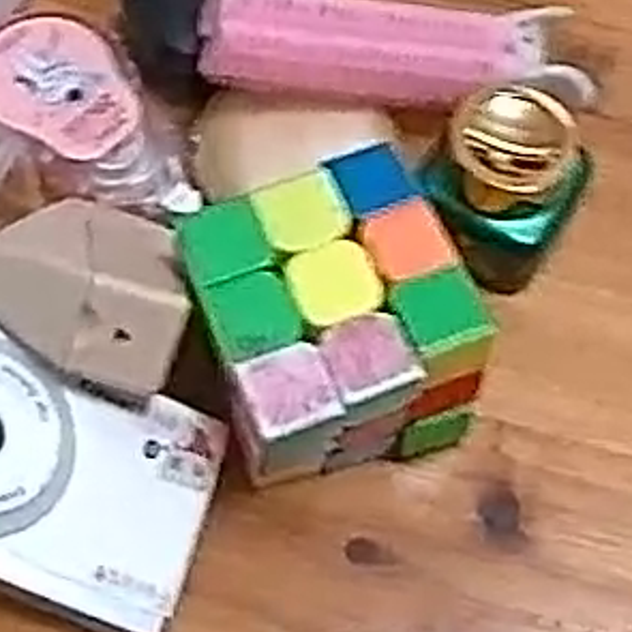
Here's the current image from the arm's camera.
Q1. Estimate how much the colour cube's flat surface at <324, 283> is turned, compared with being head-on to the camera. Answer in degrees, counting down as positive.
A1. -23

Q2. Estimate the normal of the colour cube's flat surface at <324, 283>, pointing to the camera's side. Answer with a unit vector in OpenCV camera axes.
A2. (0.02, -0.36, -0.93)

